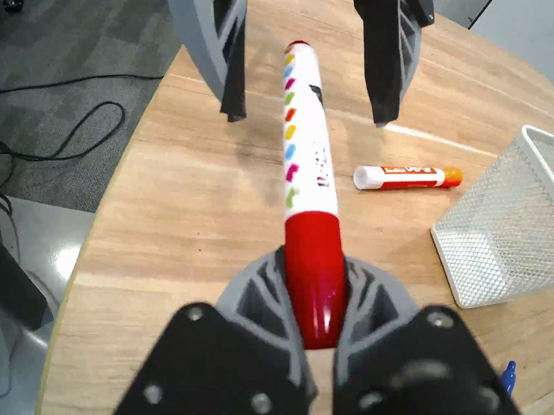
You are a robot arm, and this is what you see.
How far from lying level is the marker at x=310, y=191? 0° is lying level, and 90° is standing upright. 2°
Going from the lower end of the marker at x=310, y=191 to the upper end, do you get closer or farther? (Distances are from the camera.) farther
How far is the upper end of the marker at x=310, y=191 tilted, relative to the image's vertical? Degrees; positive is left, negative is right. 3
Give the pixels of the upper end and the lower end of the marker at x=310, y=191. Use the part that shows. x=301, y=41 and x=319, y=348
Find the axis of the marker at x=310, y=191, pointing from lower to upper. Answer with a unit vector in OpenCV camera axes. (0.01, -0.87, 0.49)
